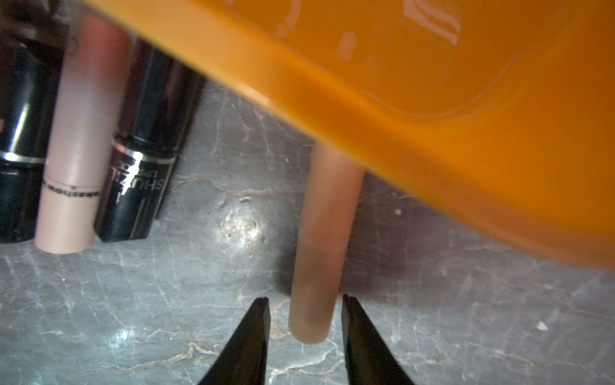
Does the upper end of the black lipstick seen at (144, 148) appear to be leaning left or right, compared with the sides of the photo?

Right

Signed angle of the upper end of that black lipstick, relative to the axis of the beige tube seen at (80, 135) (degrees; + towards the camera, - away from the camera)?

0

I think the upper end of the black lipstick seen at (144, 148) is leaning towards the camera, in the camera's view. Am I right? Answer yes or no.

Yes

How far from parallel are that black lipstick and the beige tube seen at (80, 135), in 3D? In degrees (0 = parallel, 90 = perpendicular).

2 deg

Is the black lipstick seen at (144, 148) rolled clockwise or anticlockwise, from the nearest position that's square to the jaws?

Clockwise

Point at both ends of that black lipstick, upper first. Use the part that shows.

(171, 57) and (117, 243)

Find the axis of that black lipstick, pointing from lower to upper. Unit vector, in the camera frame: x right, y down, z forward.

(0.44, -0.87, -0.21)

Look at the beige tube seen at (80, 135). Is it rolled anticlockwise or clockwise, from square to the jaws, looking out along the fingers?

Clockwise

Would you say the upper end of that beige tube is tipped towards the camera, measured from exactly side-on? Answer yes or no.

Yes

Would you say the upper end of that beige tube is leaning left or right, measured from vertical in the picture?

Right

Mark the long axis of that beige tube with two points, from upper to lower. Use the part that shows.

(102, 16) and (59, 253)

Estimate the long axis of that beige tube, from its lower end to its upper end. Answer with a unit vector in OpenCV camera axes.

(0.42, -0.88, -0.23)

